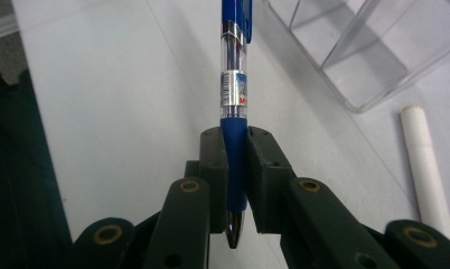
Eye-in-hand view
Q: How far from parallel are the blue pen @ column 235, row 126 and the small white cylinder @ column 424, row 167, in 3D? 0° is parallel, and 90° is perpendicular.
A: 20 degrees
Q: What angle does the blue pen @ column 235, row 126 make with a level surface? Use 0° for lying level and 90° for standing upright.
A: 21 degrees
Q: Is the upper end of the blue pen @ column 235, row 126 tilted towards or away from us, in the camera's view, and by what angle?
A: Towards by 1 degree
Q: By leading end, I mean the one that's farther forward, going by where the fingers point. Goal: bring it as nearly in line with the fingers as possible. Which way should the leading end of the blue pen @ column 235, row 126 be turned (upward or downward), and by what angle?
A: Turn it down by 75 degrees
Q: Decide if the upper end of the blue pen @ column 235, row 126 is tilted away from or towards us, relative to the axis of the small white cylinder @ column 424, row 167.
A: Towards
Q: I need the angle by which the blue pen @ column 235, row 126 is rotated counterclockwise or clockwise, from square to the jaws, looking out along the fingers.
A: CCW by 1 degree
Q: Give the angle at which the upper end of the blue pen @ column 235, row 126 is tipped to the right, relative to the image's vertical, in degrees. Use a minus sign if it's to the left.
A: -1
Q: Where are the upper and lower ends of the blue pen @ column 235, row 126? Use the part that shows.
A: column 233, row 0 and column 236, row 248
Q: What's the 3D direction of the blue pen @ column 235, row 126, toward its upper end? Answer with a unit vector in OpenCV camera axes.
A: [-0.01, -1.00, -0.05]
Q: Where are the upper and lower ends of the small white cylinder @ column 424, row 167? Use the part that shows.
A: column 411, row 105 and column 438, row 236
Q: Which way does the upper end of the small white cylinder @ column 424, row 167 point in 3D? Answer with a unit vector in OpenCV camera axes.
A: [0.05, -0.95, 0.30]
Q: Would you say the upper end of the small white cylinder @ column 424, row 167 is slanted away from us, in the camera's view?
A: Yes
